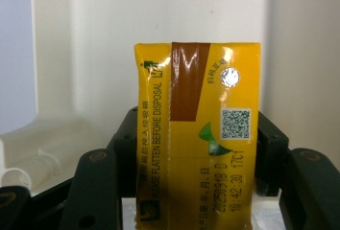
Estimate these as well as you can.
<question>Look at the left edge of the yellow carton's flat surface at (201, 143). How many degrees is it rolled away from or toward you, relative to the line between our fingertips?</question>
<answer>0°</answer>
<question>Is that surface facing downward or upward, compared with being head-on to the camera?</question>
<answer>down</answer>
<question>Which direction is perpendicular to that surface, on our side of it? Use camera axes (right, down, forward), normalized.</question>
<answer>(-0.04, 0.12, -0.99)</answer>
